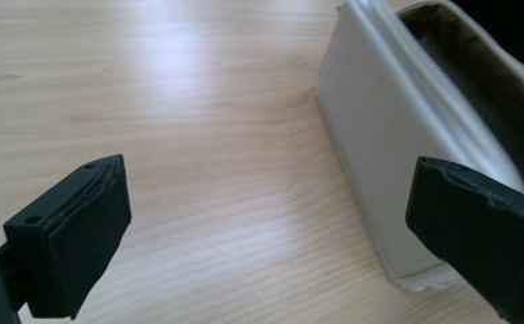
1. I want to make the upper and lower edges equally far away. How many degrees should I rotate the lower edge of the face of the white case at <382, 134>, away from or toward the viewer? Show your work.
Normal (right, down, forward): (-0.96, 0.11, -0.27)
Result: Turn it 7 degrees toward the viewer.
